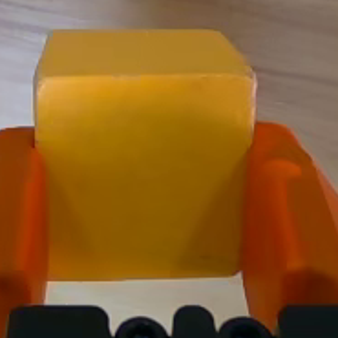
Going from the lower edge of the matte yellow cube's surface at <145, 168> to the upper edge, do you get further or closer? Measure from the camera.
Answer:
Closer
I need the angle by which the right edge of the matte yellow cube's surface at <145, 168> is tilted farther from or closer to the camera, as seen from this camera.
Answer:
Farther by 2 deg
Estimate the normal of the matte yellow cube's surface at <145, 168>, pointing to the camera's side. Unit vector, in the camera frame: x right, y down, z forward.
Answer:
x=0.07, y=0.41, z=-0.91
